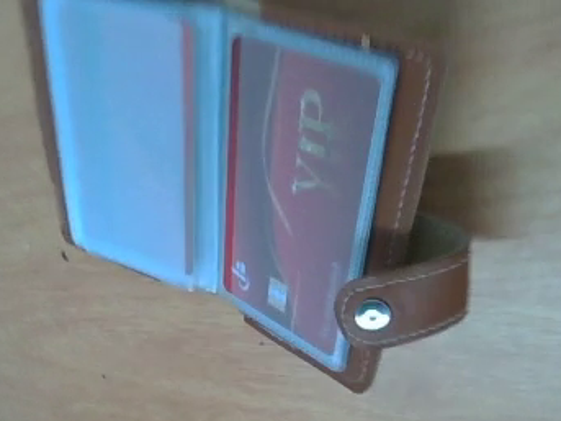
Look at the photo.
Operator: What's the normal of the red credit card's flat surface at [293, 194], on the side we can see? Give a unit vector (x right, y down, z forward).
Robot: [-0.69, 0.25, -0.67]
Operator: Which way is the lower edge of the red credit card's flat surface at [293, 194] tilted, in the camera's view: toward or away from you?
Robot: Away from me.
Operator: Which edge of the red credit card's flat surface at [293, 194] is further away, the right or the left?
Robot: The left edge.
